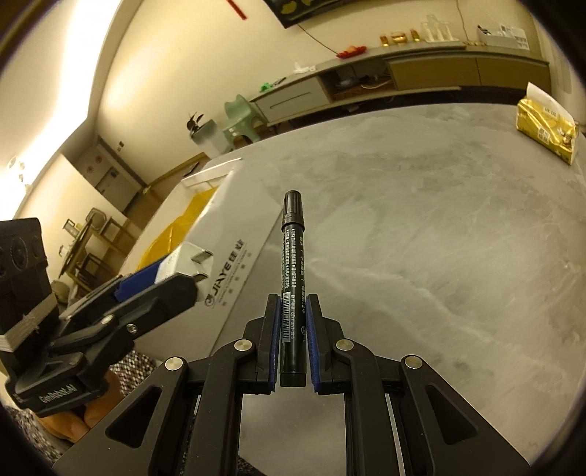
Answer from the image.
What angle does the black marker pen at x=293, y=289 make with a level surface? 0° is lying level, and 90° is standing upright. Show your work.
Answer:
Ends: upper x=293, y=190; lower x=292, y=387
Axis, lower to upper (right, down, forward): [0.01, -0.80, 0.59]
Up: [-0.48, -0.58, -0.66]
Result: 4 degrees
